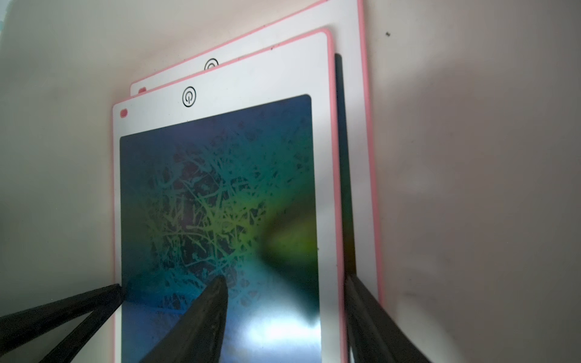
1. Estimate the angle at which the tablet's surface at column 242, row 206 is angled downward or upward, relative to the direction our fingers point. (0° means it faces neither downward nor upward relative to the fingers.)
27 degrees up.
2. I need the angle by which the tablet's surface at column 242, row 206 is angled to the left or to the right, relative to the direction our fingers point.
24 degrees left.
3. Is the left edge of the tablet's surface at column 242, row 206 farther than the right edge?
Yes.
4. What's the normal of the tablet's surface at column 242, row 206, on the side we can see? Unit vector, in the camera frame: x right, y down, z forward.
(-0.35, 0.00, -0.94)
